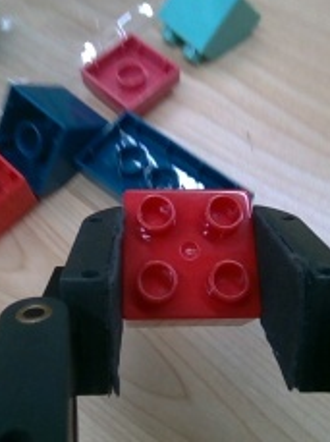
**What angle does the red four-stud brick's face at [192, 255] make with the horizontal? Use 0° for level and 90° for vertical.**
4°.

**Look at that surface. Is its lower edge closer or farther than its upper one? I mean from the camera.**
Closer.

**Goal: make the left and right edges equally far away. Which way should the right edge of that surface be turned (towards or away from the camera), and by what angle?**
Turn it towards the camera by 5°.

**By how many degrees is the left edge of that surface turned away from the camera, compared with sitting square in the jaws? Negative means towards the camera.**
0

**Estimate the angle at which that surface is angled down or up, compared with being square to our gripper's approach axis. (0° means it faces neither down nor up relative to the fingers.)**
Up by 39°.

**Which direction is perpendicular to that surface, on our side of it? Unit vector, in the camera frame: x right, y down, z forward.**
x=0.03, y=-0.33, z=-0.94

